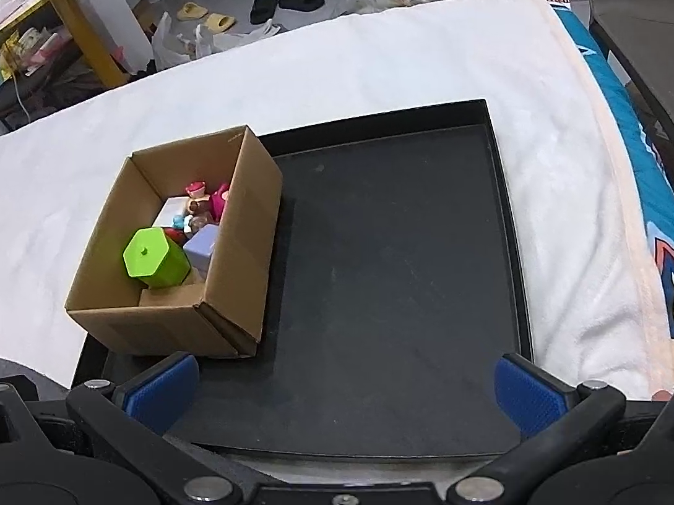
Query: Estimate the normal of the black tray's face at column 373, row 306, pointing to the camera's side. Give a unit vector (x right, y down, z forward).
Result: (-0.27, -0.55, -0.79)
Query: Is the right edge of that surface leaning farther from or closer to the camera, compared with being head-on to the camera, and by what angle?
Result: 13 deg closer
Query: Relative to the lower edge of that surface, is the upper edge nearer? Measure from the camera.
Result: no
